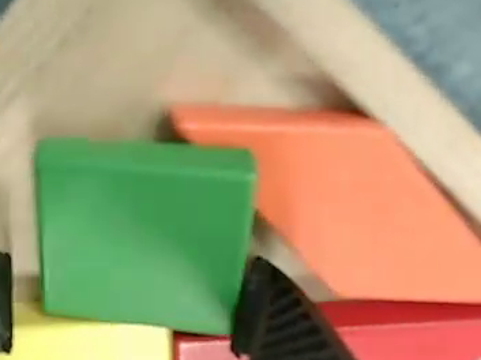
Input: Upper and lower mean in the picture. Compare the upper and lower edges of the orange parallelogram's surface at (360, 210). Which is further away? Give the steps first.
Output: Normal (right, down, forward): (0.17, 0.46, -0.87)
Result: lower
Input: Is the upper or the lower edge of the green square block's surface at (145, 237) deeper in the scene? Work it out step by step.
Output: Normal (right, down, forward): (0.08, 0.51, -0.85)
Result: lower
